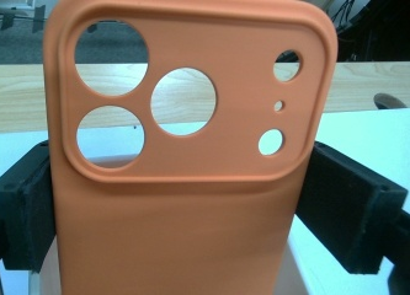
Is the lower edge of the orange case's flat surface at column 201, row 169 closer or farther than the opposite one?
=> farther
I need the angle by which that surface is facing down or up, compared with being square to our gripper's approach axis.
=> down by 2°
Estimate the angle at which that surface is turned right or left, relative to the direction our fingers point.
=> right by 6°
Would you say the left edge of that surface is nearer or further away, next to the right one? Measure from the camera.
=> nearer
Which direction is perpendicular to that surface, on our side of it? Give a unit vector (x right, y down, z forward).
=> x=0.29, y=0.33, z=-0.90
